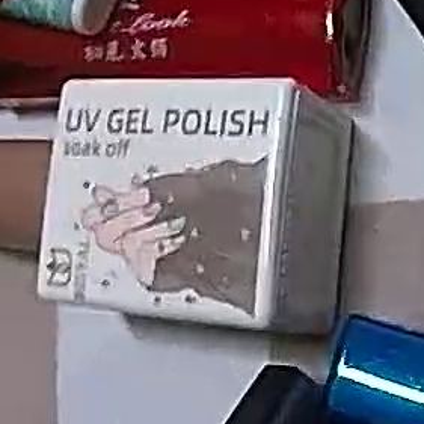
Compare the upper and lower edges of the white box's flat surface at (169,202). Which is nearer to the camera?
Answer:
lower
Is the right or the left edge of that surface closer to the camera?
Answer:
right
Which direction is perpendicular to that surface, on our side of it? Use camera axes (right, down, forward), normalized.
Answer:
(-0.52, -0.11, -0.85)
